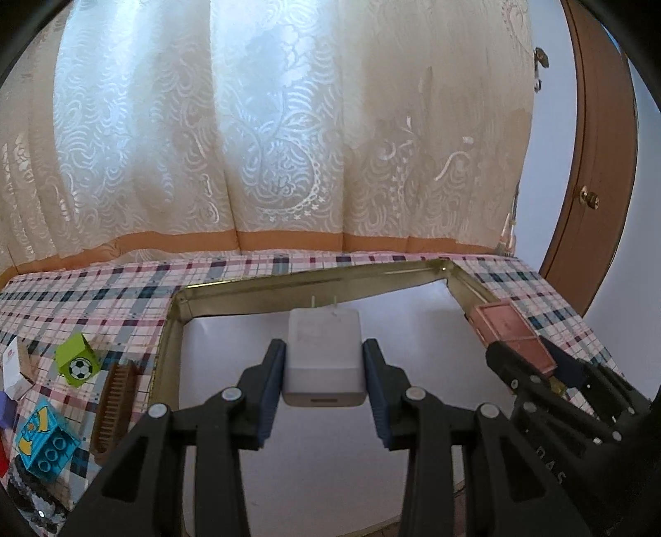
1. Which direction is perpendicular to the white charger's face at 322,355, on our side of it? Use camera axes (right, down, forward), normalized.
(0.04, -0.73, -0.68)
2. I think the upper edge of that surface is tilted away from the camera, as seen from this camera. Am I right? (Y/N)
Y
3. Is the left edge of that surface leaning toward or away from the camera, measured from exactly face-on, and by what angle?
1° toward.
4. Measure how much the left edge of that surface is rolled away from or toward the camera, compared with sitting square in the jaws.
0°.
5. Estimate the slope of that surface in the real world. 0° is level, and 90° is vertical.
13°.
